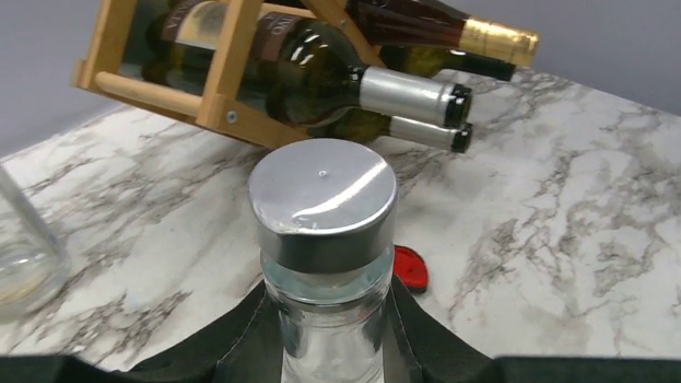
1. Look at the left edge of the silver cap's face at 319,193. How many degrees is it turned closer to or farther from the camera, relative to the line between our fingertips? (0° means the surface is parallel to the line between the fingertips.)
1° farther
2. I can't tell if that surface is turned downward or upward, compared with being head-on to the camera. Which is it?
Up
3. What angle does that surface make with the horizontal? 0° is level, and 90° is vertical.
1°
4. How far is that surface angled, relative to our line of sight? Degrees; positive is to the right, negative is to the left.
-6
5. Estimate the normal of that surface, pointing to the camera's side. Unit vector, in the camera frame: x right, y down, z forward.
(-0.04, -0.73, -0.68)
